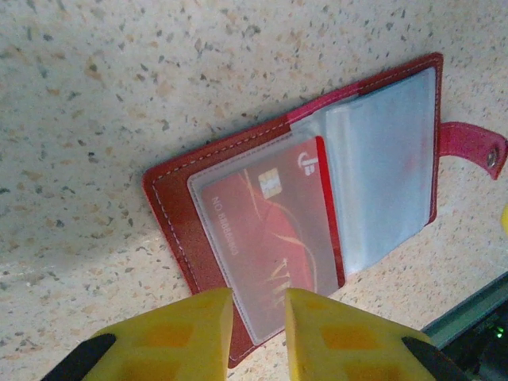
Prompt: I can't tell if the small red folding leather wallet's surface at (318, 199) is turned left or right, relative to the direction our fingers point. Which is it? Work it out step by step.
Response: Normal (right, down, forward): x=0.50, y=0.31, z=-0.81
Fingers: x=0.02, y=-0.46, z=0.89
Result: Right

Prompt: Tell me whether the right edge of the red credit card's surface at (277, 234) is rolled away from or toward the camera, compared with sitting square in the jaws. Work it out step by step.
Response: Normal (right, down, forward): x=0.48, y=0.32, z=-0.82
Line between the fingertips: x=1.00, y=0.00, z=-0.02
Result: Away

